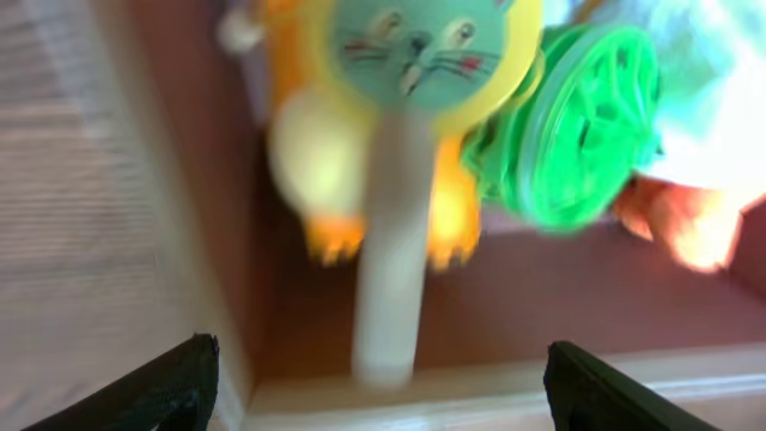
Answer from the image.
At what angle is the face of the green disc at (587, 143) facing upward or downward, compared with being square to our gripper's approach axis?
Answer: 0°
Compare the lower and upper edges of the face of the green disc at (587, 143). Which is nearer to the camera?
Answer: upper
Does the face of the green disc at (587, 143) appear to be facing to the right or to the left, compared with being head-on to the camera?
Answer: right
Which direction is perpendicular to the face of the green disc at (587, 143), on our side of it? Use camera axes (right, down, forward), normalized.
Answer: [0.26, 0.42, -0.87]
